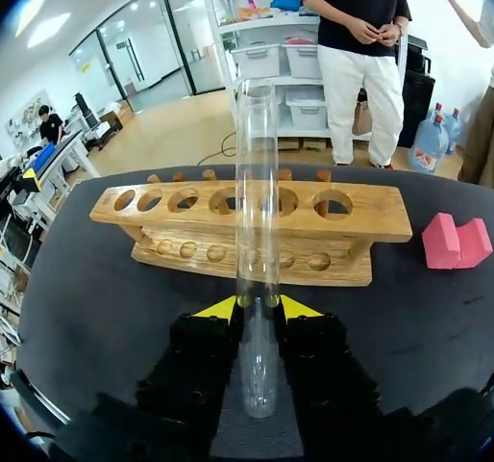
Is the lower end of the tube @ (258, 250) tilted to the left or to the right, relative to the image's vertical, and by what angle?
1 deg right

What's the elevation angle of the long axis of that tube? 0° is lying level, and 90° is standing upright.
28 deg

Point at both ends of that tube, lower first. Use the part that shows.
(262, 418) and (257, 79)

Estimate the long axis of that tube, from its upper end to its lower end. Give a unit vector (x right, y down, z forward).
(0.01, 1.00, -0.08)

